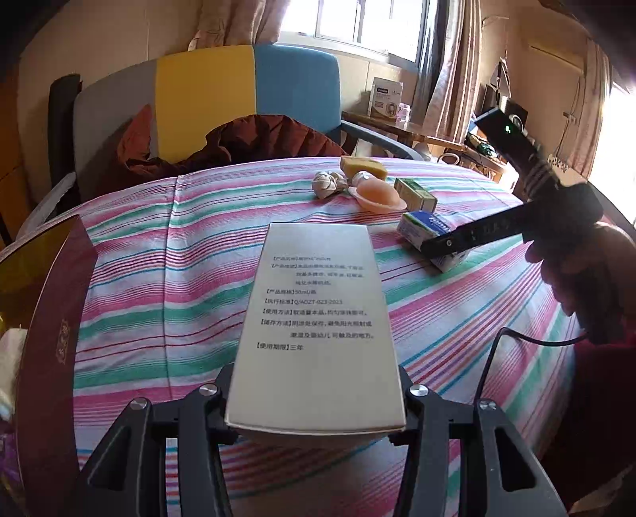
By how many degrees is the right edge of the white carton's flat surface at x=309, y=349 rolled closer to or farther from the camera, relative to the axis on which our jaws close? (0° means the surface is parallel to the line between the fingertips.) 1° closer to the camera
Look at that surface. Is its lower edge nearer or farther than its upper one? nearer
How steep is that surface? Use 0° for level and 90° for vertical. 6°
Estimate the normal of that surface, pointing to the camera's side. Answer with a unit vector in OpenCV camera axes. (0.01, -0.76, -0.65)
